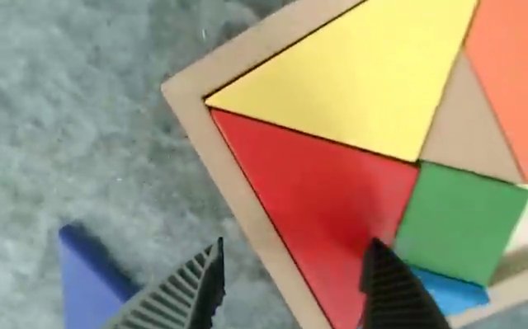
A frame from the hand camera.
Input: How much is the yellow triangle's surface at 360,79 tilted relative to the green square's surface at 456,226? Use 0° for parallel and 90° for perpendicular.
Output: 2 degrees.
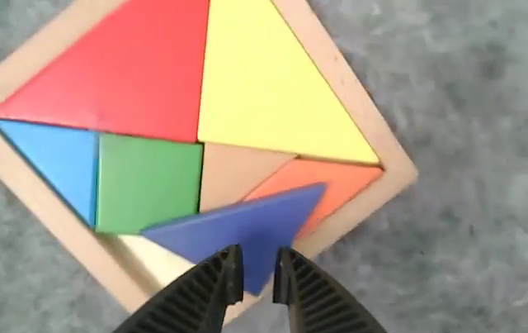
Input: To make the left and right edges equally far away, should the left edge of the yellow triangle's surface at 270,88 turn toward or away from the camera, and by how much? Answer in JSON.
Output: {"turn": "away", "degrees": 6}
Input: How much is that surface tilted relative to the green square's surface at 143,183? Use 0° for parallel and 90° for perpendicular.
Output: 1 degree.
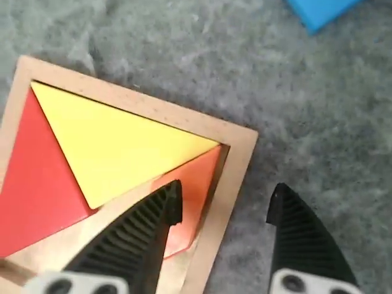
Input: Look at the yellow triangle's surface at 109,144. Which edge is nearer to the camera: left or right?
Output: The right edge.
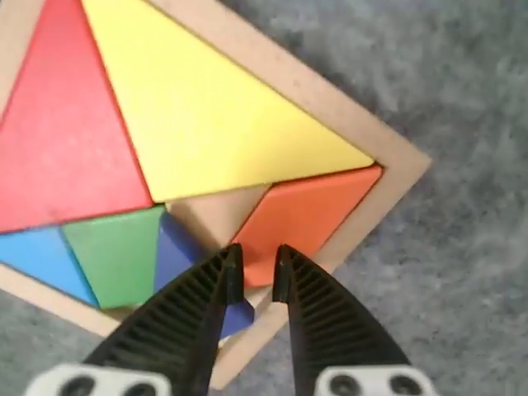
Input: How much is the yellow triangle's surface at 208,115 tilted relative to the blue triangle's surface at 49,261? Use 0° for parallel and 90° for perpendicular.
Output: 2 degrees.
